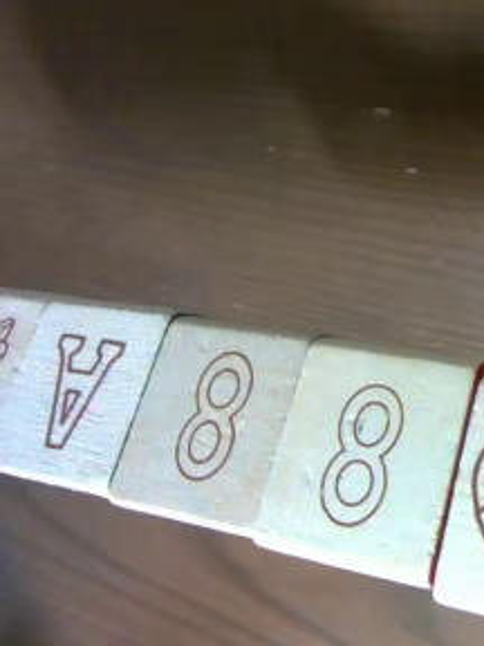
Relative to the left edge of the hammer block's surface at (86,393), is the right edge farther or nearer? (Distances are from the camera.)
Nearer
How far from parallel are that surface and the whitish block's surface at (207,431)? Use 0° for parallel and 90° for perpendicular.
3 deg
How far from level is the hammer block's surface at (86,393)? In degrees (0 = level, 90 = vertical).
31 deg
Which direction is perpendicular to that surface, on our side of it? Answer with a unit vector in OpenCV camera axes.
(-0.77, -0.19, -0.61)
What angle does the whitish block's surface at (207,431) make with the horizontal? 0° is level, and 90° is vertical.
32 deg
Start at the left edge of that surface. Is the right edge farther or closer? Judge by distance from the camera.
Closer
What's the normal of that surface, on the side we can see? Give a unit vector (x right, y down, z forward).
(-0.73, -0.21, -0.65)
